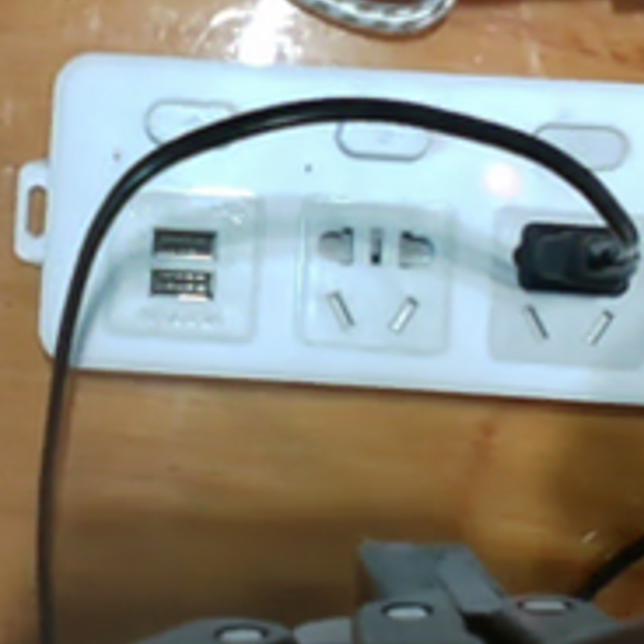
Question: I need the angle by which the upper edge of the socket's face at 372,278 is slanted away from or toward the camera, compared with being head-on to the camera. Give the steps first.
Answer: Normal (right, down, forward): x=0.08, y=0.09, z=-0.99
Result: 3° toward

